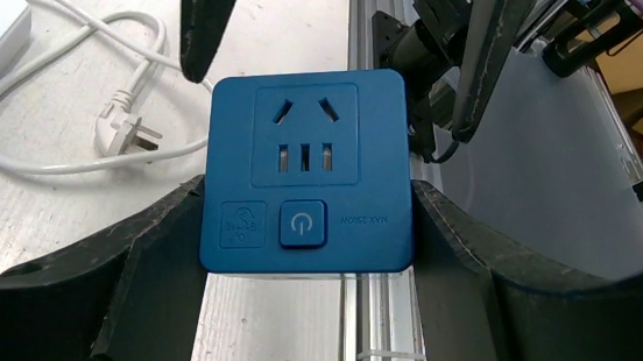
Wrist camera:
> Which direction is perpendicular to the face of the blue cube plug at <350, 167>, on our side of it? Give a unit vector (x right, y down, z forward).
[-0.12, -0.25, -0.96]
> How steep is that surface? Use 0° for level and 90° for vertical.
41 degrees
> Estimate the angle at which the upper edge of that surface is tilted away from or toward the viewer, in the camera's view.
away by 16 degrees
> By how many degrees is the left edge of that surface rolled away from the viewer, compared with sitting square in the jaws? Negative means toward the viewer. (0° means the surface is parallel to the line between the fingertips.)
6
